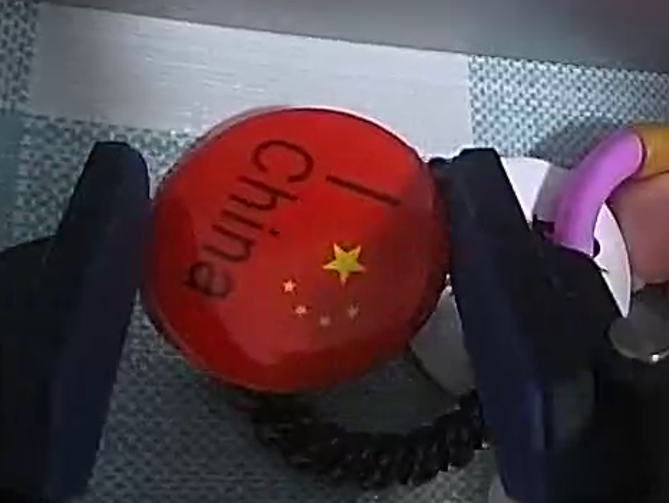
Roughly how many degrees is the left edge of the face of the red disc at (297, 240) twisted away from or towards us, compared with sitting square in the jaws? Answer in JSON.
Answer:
{"direction": "away", "degrees": 5}
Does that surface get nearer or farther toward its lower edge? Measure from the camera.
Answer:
nearer
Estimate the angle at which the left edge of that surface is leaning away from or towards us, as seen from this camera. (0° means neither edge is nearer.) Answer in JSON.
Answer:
{"direction": "away", "degrees": 4}
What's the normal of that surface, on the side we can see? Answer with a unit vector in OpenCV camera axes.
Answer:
(-0.03, -0.32, -0.95)
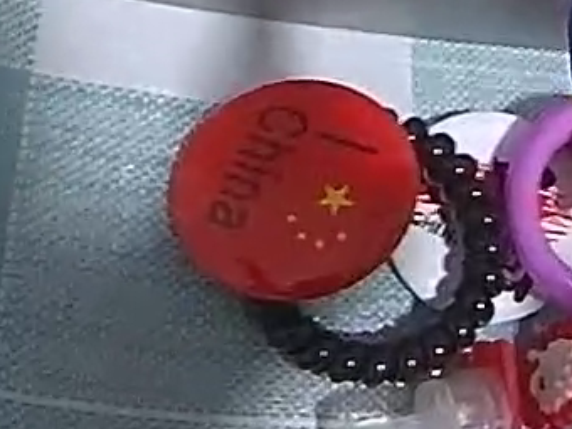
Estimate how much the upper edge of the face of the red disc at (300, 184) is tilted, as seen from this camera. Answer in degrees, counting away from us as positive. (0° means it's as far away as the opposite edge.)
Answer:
26
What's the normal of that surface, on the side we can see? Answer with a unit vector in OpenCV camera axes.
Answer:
(-0.14, -0.41, -0.90)
